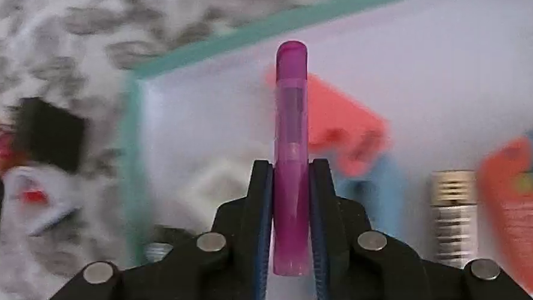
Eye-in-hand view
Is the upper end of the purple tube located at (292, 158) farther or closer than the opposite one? Farther
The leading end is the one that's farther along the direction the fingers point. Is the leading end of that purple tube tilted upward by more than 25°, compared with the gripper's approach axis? Yes
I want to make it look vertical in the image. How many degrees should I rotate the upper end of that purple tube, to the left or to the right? 0°
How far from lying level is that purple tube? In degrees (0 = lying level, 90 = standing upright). 9°
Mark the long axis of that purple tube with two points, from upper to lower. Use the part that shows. (292, 41) and (290, 275)
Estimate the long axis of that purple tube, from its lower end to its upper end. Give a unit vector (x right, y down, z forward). (0.04, -0.92, 0.40)
